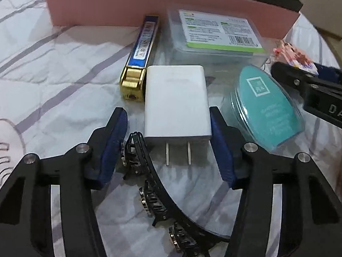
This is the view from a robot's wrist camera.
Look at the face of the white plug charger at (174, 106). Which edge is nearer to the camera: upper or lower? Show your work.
Normal (right, down, forward): x=0.04, y=-0.30, z=-0.95
Result: Lower.
